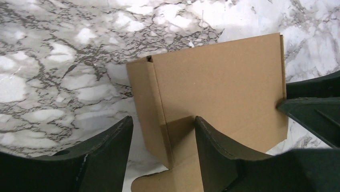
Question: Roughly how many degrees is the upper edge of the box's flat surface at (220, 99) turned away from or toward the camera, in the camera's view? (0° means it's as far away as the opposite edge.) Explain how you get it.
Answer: Normal (right, down, forward): x=0.49, y=0.09, z=-0.87
Result: toward by 9°

